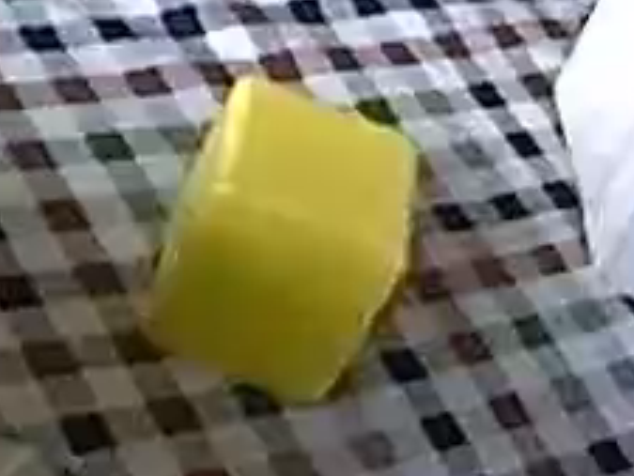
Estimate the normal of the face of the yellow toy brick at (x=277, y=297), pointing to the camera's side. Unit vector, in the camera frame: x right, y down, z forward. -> (-0.08, 0.61, -0.78)
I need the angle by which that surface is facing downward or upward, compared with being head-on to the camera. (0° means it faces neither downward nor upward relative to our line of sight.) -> Down by 40°
